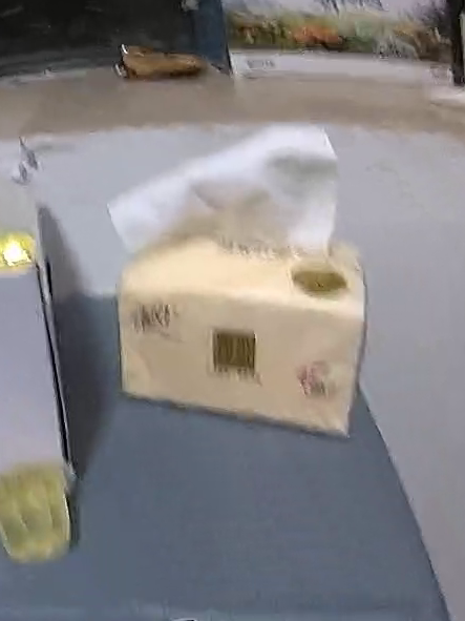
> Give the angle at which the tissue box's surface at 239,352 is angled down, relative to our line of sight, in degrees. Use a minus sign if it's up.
28
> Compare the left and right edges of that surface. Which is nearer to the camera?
The right edge.
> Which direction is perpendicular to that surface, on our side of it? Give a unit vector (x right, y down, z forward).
x=-0.18, y=0.42, z=-0.89
